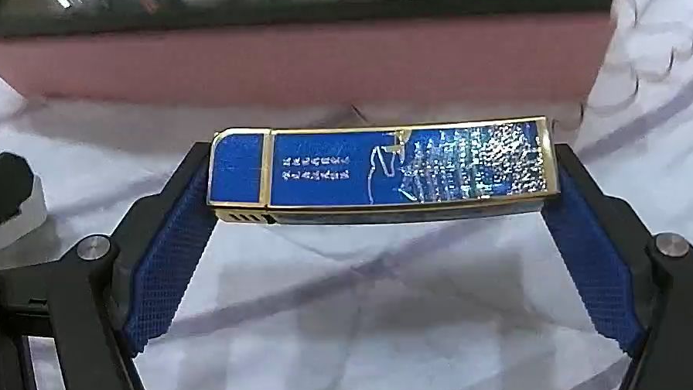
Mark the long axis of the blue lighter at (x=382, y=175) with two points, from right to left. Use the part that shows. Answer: (x=558, y=160) and (x=205, y=176)
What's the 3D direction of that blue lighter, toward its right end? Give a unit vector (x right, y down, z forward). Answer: [1.00, -0.03, -0.09]
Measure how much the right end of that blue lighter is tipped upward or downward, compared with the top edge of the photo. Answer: 3 degrees upward
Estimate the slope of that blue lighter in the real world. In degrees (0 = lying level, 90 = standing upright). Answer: 7 degrees
